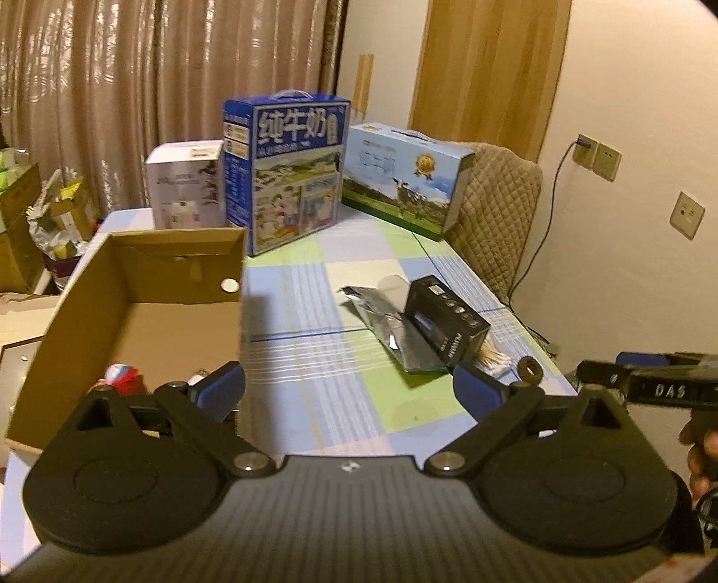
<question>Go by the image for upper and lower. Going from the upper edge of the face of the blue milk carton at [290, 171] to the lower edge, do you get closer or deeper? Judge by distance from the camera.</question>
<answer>Deeper</answer>
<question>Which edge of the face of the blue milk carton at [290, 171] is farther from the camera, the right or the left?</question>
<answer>The right edge</answer>
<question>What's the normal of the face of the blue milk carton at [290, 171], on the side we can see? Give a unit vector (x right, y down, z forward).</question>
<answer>[0.75, 0.49, -0.45]</answer>
